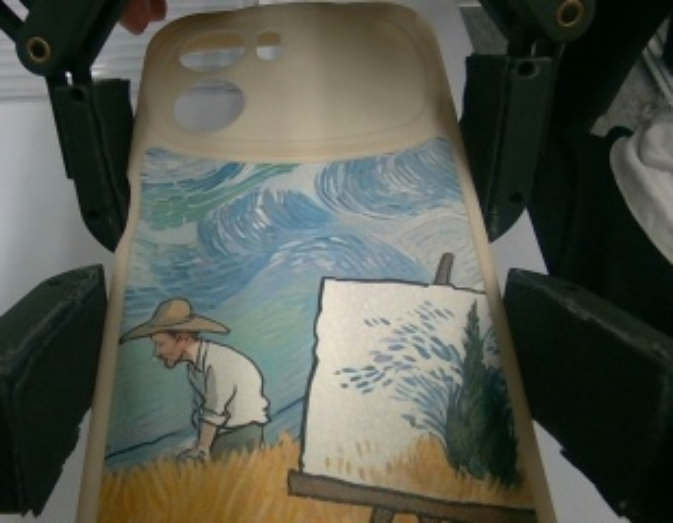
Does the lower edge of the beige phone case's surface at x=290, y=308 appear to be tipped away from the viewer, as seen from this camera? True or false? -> False
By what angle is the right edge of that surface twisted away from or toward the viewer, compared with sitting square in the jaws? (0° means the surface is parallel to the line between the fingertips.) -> 0°
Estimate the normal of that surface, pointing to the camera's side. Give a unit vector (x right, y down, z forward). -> x=0.13, y=-0.47, z=-0.87
